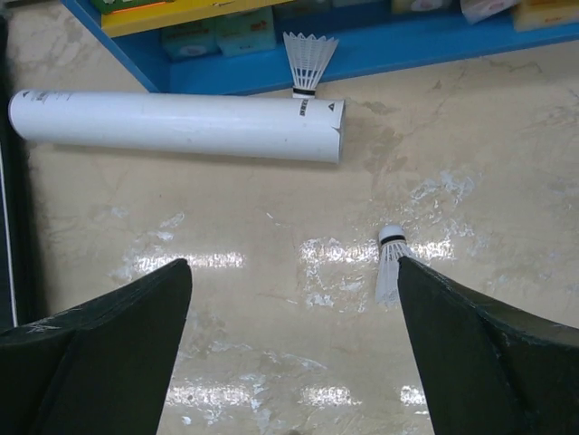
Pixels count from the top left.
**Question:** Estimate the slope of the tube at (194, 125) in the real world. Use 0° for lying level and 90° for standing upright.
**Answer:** 0 degrees

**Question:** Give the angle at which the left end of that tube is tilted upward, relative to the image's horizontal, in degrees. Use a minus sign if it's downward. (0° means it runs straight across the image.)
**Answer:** 3

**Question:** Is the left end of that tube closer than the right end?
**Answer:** No

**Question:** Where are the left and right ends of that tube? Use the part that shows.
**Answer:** (8, 115) and (342, 133)

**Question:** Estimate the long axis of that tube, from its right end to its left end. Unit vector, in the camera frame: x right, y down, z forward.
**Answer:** [-0.98, -0.09, 0.19]

